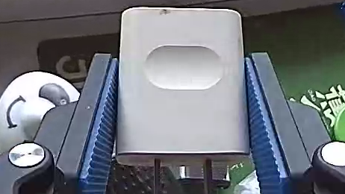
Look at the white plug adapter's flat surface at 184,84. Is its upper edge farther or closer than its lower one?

Farther.

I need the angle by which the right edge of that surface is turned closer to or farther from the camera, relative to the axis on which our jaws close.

Farther by 4 deg.

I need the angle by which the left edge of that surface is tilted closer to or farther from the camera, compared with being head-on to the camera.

Closer by 6 deg.

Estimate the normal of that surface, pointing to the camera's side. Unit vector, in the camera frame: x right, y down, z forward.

[0.08, -0.23, -0.97]

